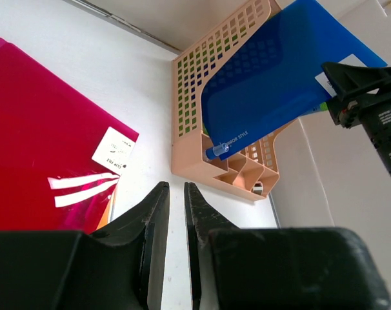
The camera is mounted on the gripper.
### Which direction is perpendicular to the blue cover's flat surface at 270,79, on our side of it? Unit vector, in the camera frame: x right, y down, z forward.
[-0.56, -0.37, -0.74]

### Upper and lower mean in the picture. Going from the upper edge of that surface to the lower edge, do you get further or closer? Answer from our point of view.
closer

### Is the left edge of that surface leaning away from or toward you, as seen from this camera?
away from me

